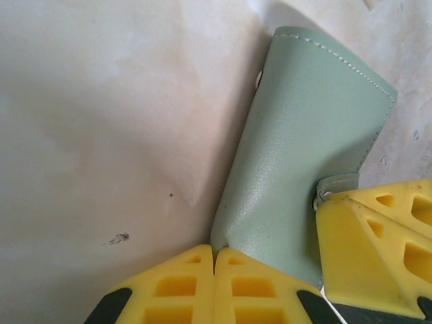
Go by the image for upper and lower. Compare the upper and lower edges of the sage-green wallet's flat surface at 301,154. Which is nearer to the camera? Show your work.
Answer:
Normal (right, down, forward): x=0.44, y=0.32, z=-0.84
Result: upper
